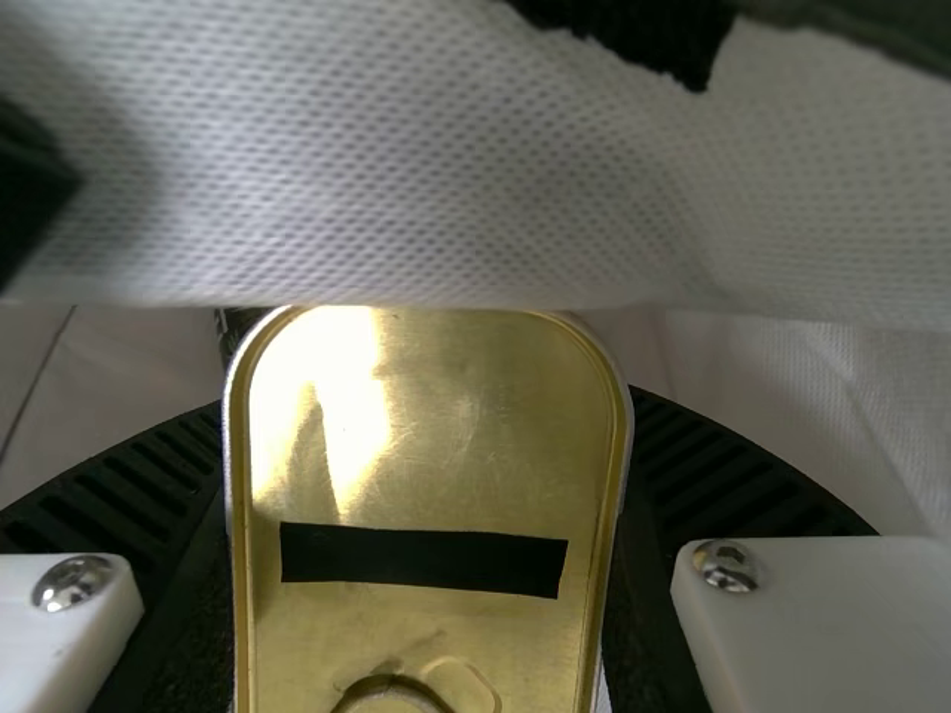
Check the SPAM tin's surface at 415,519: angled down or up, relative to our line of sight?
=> Down
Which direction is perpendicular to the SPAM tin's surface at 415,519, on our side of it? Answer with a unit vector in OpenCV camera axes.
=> (0.03, 0.15, -0.99)
